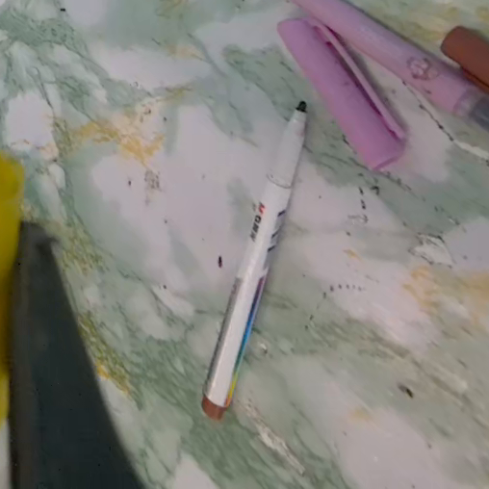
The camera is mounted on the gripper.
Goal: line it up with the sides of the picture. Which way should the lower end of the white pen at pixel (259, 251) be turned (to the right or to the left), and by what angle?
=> turn it right by 17°
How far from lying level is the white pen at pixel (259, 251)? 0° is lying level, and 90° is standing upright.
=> 1°
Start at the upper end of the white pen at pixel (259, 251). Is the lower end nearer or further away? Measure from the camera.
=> further away
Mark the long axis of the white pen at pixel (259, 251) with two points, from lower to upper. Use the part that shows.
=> (210, 418) and (304, 101)
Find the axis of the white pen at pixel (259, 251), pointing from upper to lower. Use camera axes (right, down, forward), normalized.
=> [-0.34, 0.85, 0.40]
